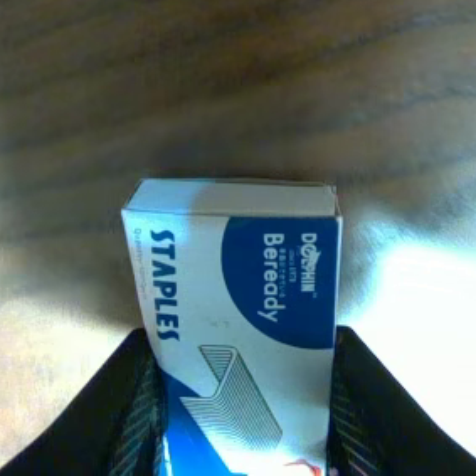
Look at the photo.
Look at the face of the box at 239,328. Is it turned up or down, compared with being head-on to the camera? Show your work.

Normal (right, down, forward): x=-0.05, y=0.47, z=-0.88
Result: Down

